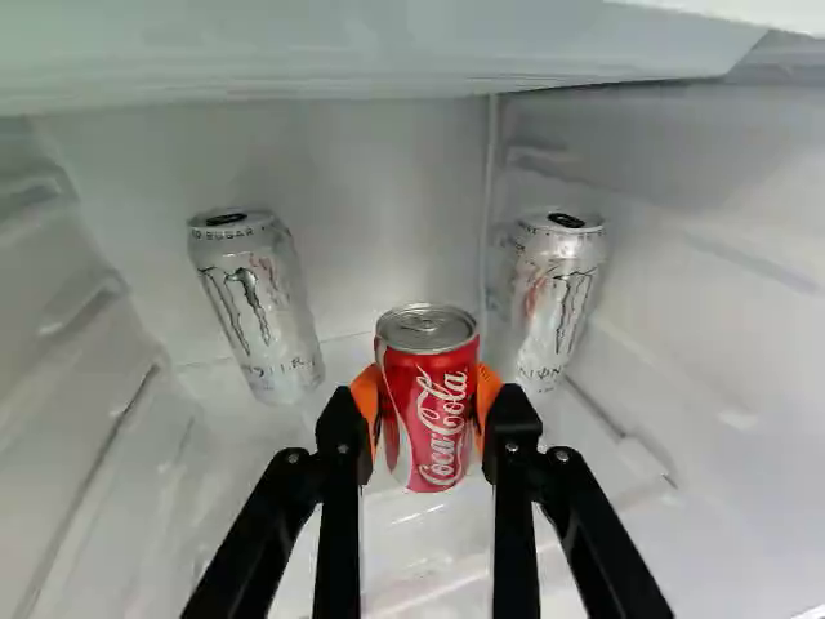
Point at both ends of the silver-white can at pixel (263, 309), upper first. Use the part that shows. (230, 208) and (294, 401)
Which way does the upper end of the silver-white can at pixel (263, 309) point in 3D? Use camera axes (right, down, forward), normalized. x=-0.03, y=-0.87, z=-0.50
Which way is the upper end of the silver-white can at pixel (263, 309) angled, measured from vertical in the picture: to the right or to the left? left
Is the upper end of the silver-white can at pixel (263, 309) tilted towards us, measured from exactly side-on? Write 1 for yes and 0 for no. 1
